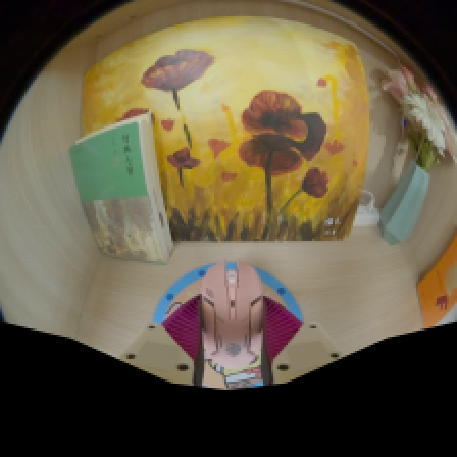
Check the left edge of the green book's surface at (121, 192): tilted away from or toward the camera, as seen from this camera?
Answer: Away.
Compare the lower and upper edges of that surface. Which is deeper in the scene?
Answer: Lower.
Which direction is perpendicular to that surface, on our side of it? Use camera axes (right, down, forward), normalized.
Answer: x=-0.08, y=0.54, z=-0.84
